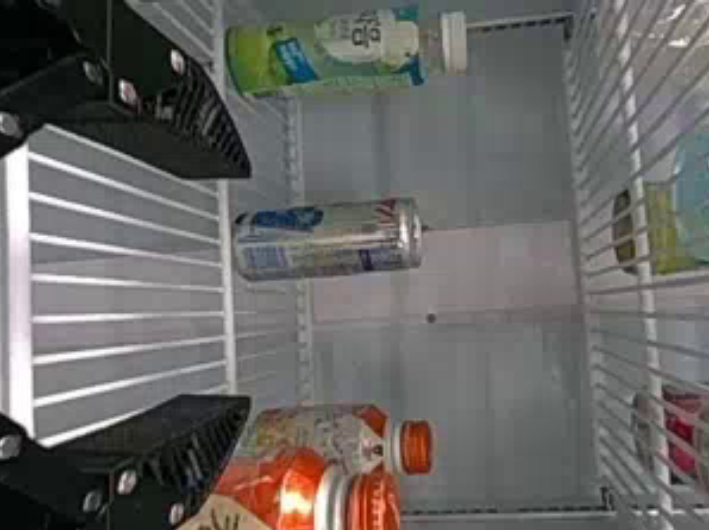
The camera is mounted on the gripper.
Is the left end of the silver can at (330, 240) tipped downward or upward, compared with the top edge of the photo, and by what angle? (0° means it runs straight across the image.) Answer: Downward by 7°.
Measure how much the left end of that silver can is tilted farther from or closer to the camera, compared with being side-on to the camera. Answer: Farther from the camera by 16°.
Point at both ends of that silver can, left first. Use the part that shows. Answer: (234, 252) and (421, 230)
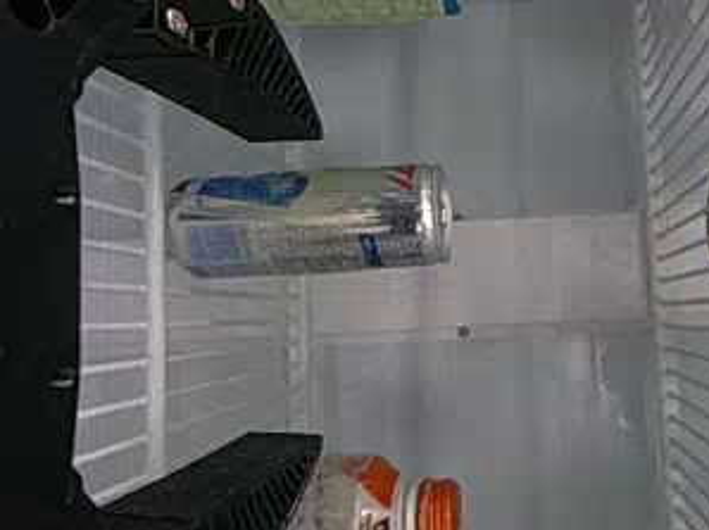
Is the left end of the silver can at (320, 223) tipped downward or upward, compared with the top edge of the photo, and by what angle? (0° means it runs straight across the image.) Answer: Downward by 3°.
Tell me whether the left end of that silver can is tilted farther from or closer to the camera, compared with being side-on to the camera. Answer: Farther from the camera.
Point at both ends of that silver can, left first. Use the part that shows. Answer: (167, 231) and (451, 217)
